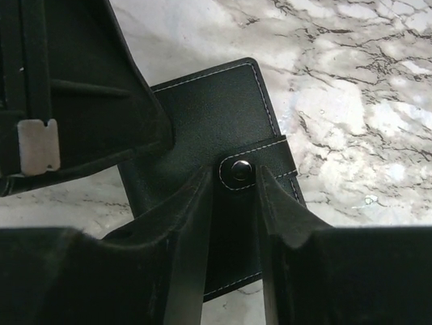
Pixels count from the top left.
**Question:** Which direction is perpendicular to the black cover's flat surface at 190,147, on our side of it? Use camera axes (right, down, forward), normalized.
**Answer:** [0.03, 0.03, -1.00]

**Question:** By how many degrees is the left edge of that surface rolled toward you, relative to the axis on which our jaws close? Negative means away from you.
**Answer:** 7

